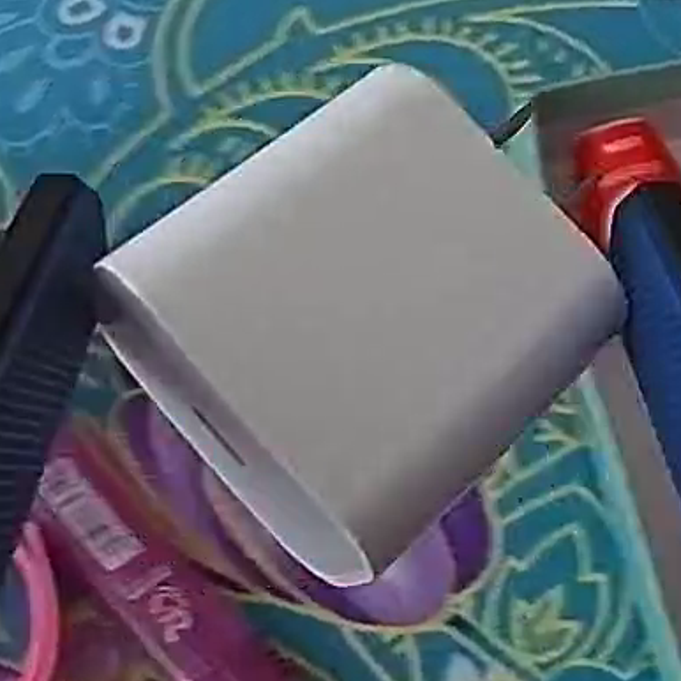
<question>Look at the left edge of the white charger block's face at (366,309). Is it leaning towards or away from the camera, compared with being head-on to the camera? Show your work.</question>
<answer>Normal (right, down, forward): (0.20, -0.24, -0.95)
Result: Towards the camera</answer>
